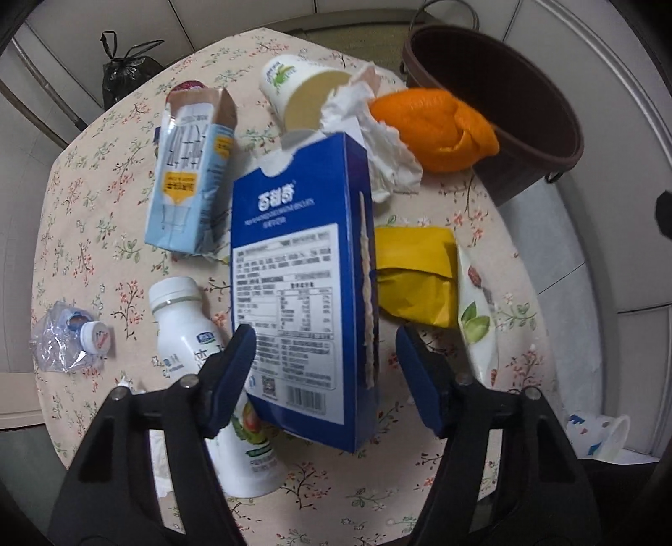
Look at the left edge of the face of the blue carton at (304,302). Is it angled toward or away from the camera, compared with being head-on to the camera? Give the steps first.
Normal (right, down, forward): x=-0.53, y=-0.07, z=-0.85
Result: away from the camera

